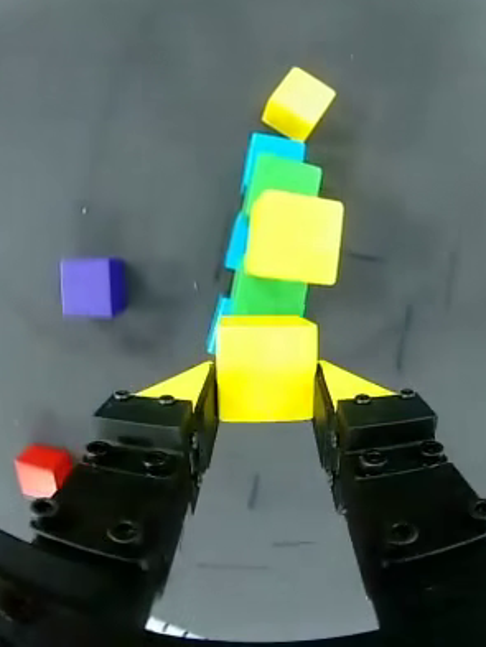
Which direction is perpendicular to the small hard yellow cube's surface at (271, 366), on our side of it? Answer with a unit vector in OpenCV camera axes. (-0.01, 0.03, -1.00)
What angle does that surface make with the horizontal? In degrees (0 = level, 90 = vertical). 9 degrees.
